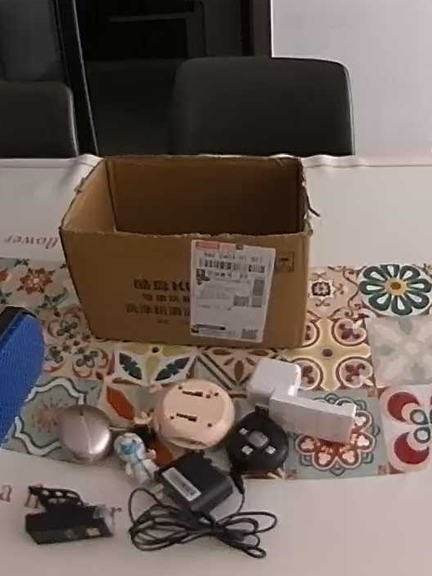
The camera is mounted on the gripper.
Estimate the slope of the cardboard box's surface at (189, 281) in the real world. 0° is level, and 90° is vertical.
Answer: 90 degrees
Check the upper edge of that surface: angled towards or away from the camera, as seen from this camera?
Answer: Towards
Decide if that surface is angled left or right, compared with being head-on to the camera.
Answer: Left
